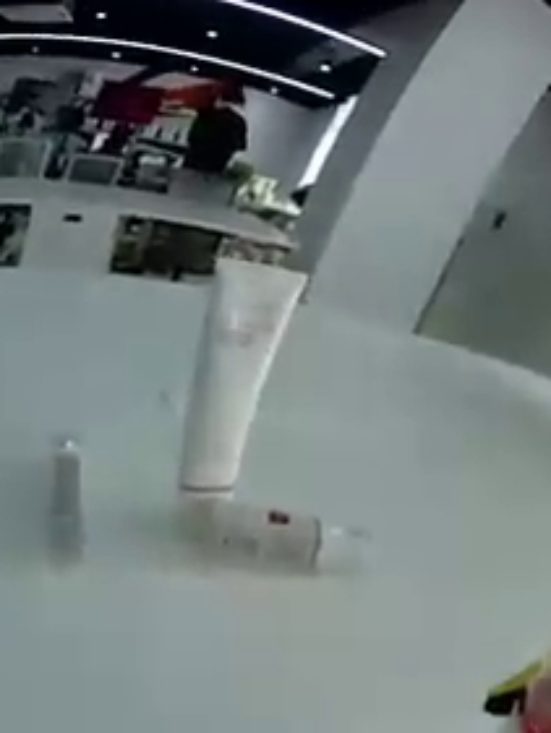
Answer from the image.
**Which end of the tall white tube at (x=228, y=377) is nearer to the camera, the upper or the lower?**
The upper end

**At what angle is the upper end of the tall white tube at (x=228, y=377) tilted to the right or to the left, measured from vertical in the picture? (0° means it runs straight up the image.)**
To the right by 15 deg

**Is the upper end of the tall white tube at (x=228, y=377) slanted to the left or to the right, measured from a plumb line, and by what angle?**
To the left by 1 deg

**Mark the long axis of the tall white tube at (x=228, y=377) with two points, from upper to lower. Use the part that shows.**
(x=264, y=263) and (x=202, y=495)

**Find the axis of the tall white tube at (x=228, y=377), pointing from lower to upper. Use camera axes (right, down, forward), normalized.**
[0.26, -0.92, -0.28]

